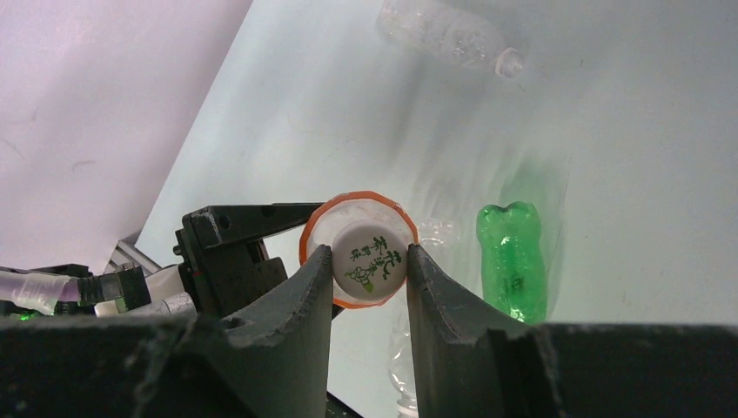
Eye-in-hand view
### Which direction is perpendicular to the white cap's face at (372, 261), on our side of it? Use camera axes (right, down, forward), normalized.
[0.09, 0.09, -0.99]

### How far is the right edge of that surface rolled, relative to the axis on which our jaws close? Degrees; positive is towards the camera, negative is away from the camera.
-6

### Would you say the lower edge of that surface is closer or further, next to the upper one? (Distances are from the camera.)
Further

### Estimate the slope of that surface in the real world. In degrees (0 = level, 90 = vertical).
38°

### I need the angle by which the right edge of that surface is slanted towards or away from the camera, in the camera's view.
Away by 5°

